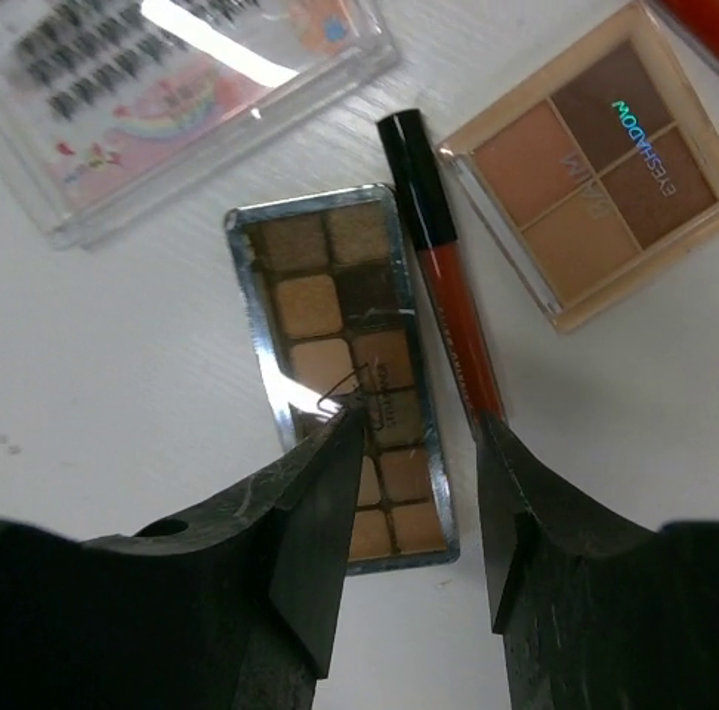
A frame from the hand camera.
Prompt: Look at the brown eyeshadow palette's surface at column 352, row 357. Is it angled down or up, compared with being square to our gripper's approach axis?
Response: up

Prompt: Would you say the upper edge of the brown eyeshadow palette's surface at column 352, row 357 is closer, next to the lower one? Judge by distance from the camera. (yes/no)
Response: yes

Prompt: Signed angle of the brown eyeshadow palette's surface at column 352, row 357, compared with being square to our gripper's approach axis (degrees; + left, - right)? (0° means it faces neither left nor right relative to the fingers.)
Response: 2

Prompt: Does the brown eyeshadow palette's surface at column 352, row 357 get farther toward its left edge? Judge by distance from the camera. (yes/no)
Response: yes

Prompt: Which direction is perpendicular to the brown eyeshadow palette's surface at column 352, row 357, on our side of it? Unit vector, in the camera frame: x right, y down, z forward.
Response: x=-0.16, y=0.30, z=-0.94

